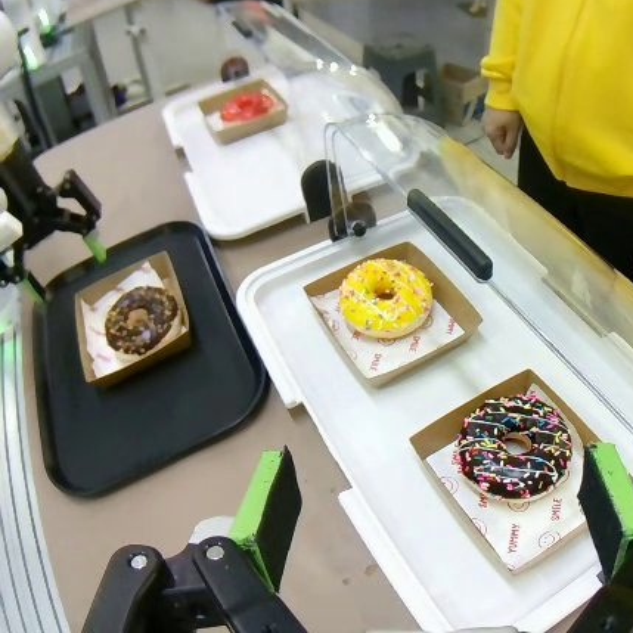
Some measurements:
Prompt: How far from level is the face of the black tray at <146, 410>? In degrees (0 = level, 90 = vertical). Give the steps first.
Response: Normal (right, down, forward): x=-0.19, y=-0.64, z=-0.74
Up: x=-0.18, y=-0.64, z=-0.75
Result: 0°

